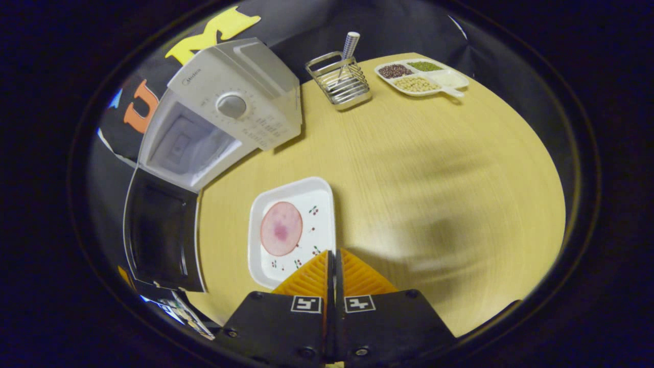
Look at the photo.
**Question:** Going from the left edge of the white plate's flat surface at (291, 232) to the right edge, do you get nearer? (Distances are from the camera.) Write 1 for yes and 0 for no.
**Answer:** 1

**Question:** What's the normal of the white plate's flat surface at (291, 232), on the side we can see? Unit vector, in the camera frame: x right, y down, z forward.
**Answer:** (-0.47, -0.33, -0.82)

